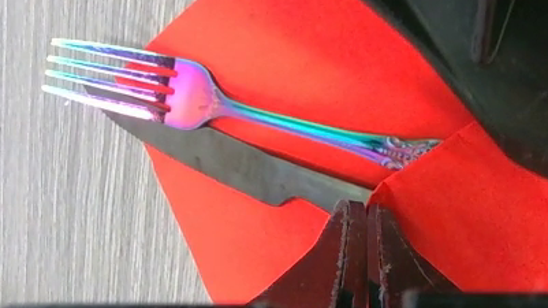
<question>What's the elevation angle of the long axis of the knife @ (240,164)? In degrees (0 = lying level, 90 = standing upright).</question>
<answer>2 degrees</answer>
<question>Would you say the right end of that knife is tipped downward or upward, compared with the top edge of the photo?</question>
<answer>Down</answer>
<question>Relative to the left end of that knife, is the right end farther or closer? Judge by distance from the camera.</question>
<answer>Closer</answer>
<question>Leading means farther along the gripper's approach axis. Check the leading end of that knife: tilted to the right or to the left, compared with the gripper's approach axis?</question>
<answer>Left</answer>
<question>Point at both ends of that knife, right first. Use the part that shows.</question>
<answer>(365,207) and (102,117)</answer>
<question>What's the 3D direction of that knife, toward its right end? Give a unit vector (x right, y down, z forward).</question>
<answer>[0.75, 0.24, -0.62]</answer>
